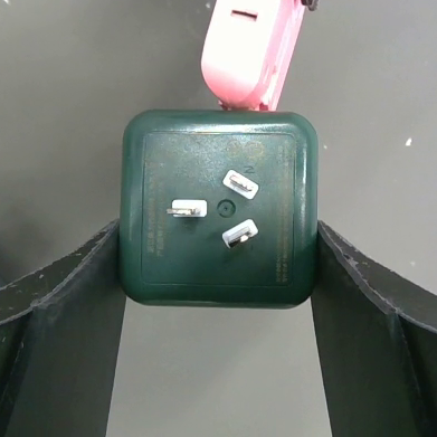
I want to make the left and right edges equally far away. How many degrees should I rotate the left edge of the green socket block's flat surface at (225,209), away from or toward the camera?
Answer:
Turn it 1° toward the camera
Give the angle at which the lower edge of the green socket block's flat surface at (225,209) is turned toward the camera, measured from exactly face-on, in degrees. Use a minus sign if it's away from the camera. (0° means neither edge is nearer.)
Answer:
-8
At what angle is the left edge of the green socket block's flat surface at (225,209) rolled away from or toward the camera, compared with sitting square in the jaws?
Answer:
1° away
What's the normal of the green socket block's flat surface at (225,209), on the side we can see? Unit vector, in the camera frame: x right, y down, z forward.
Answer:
(-0.03, 0.16, -0.99)
